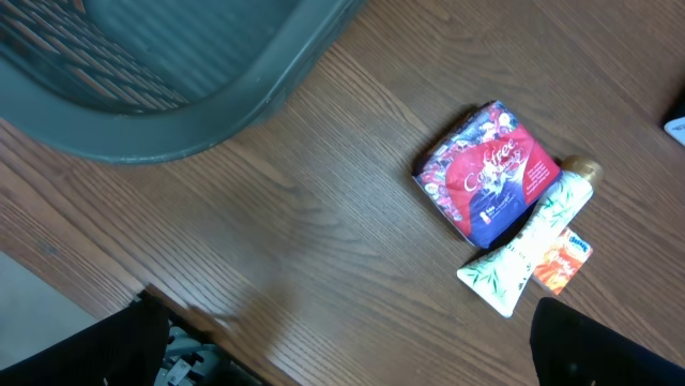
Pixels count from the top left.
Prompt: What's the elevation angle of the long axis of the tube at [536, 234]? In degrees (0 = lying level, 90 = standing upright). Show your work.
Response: Ends: upper [595, 162]; lower [483, 299]
Axis, lower to upper (right, down, forward): (0.66, -0.75, 0.04)
Up: (0.11, 0.04, -0.99)
Result: 0 degrees

